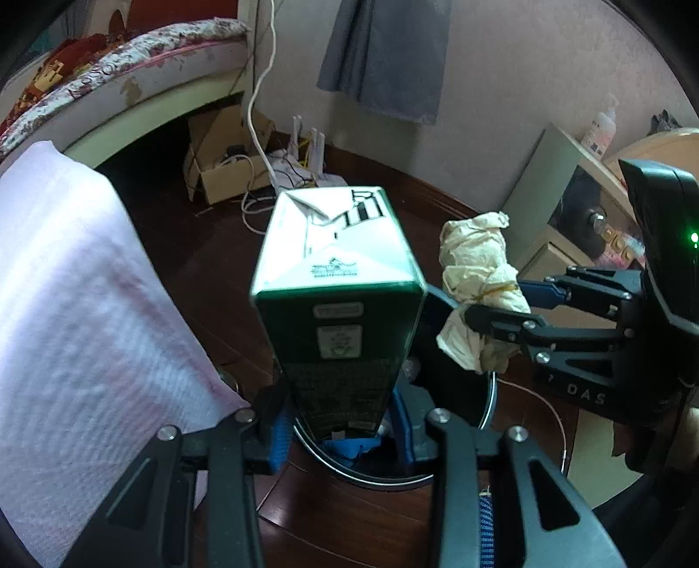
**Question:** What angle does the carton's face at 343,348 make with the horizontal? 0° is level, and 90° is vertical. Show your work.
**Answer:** Normal (right, down, forward): (0.05, 0.68, -0.73)
Up: (0.15, -0.56, -0.81)
Result: 77°

